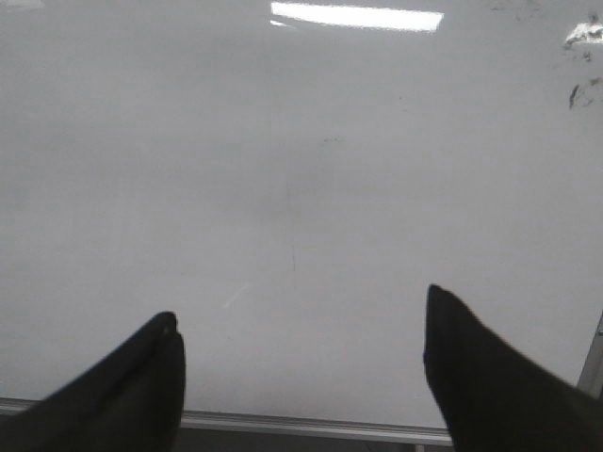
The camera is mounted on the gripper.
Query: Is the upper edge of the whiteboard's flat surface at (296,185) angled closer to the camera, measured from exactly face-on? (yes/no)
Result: Yes
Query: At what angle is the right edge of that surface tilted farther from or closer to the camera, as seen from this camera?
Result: Closer by 2 degrees
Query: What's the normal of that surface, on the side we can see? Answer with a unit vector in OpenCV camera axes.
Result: [-0.03, 0.39, -0.92]
